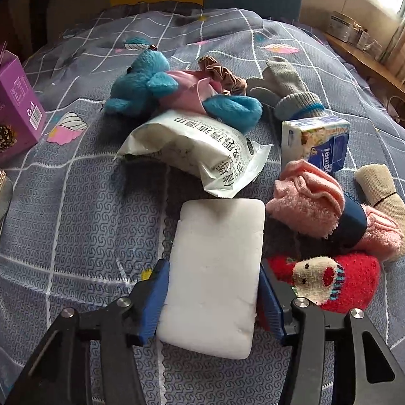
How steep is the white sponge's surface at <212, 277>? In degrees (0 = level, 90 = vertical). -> 19°.
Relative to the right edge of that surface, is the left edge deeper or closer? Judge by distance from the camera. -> Deeper.
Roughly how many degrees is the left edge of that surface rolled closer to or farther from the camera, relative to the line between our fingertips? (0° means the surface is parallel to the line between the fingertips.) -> Farther by 15°.
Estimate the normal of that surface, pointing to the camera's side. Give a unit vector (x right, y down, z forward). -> [-0.30, -0.45, -0.84]
